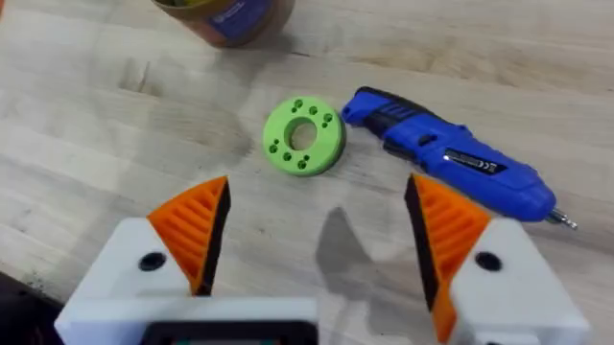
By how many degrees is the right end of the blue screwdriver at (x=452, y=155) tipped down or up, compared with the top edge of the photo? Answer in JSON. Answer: {"direction": "down", "degrees": 31}
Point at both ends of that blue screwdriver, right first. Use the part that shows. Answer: (x=575, y=230) and (x=352, y=94)
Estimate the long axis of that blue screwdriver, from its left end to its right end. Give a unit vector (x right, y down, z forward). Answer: x=0.75, y=0.56, z=-0.36
